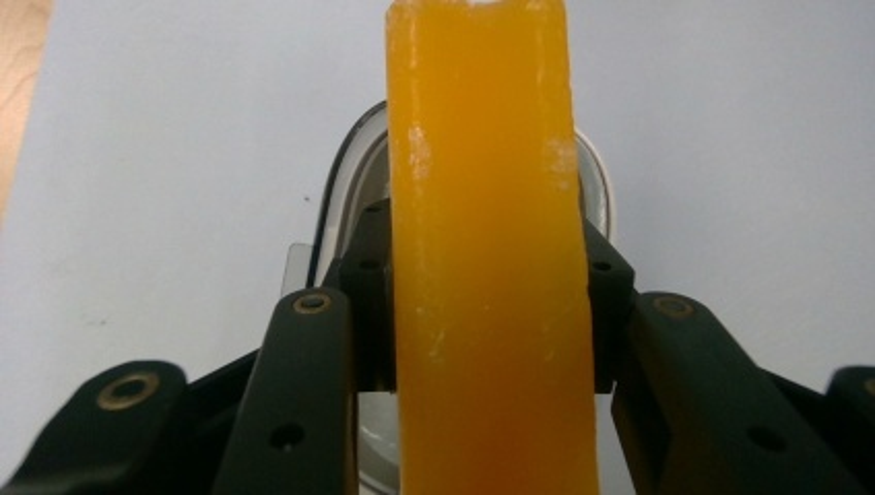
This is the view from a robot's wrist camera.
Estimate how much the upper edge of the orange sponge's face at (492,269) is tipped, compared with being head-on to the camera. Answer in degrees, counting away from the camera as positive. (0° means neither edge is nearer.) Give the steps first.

Normal (right, down, forward): x=0.03, y=-0.09, z=-1.00
Result: 2

